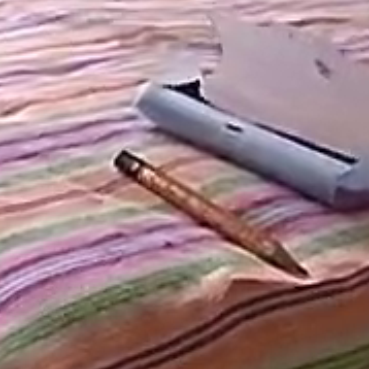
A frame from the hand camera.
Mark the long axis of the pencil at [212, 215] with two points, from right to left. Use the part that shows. [308, 274] and [114, 158]
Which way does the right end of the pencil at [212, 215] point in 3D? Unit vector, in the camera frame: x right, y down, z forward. [0.59, 0.33, -0.74]
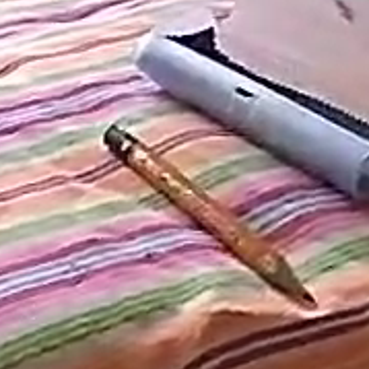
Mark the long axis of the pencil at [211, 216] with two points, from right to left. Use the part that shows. [315, 305] and [103, 132]
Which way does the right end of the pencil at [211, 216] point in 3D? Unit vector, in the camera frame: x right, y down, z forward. [0.53, 0.37, -0.76]
